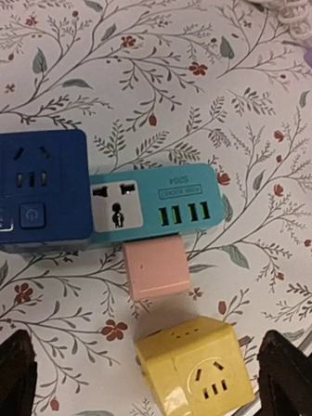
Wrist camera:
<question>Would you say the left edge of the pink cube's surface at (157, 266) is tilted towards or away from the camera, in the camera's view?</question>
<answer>towards the camera</answer>
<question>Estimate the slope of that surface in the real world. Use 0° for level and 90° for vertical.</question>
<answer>1°</answer>
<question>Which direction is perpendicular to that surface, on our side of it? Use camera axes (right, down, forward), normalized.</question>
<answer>x=0.19, y=-0.23, z=-0.95</answer>
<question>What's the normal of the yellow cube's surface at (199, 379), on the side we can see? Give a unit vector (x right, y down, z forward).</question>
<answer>x=0.18, y=-0.21, z=-0.96</answer>
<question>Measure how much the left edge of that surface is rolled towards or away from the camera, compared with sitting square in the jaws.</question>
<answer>towards the camera by 9°</answer>
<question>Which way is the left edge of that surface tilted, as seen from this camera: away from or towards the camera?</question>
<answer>towards the camera</answer>
